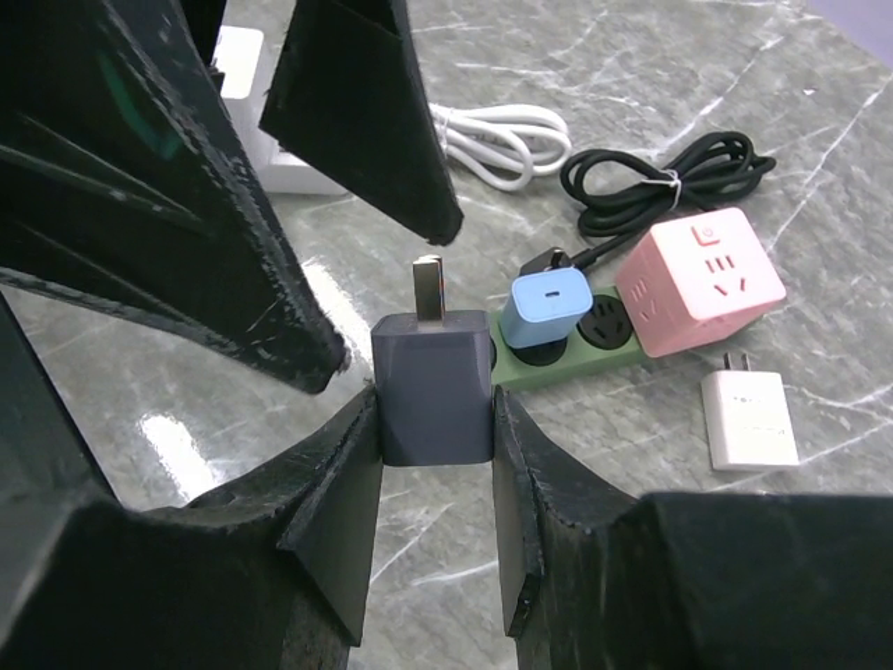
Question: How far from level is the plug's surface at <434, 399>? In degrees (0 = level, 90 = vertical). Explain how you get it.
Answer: Normal (right, down, forward): (-0.04, 0.25, -0.97)
Up: (0.07, -0.37, -0.93)
Result: 37°

